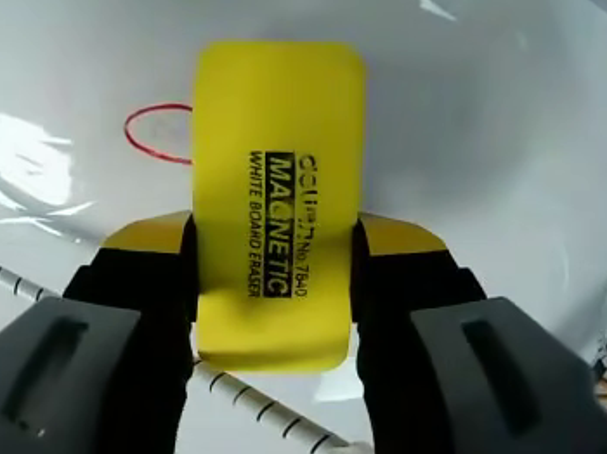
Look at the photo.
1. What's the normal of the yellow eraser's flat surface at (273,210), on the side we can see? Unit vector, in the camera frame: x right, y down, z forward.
x=0.10, y=0.29, z=-0.95
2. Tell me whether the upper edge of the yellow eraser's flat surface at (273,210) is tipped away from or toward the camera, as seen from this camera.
Toward.
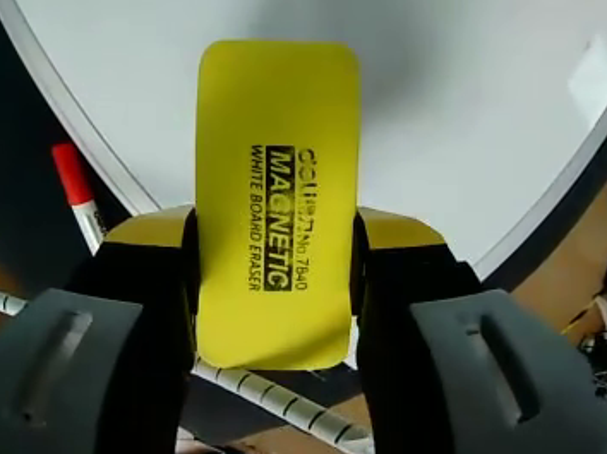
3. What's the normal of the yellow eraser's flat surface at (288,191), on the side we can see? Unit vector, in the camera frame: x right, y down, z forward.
x=0.13, y=0.20, z=-0.97
